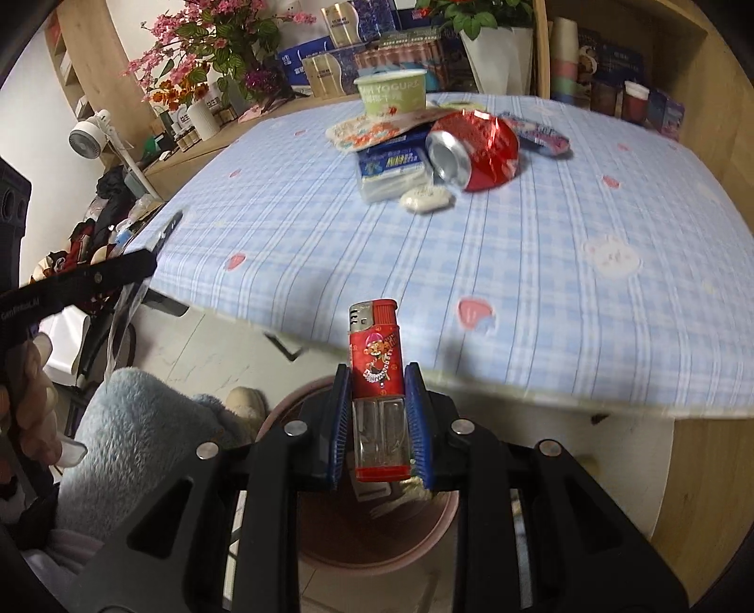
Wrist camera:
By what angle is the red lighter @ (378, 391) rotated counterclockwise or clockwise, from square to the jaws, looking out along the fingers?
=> 4 degrees CCW.
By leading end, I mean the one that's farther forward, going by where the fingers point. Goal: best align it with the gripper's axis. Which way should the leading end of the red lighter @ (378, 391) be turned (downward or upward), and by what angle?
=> Turn it 49 degrees down.
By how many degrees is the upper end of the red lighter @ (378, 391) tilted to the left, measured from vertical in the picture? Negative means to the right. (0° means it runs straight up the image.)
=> 3
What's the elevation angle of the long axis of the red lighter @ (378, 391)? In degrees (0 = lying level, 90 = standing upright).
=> 9 degrees.
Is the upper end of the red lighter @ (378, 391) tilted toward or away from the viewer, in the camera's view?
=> Away.
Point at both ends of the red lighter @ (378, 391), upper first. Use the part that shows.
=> (374, 300) and (383, 481)
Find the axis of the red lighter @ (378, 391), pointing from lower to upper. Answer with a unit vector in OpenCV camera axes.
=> x=-0.05, y=-0.90, z=0.43
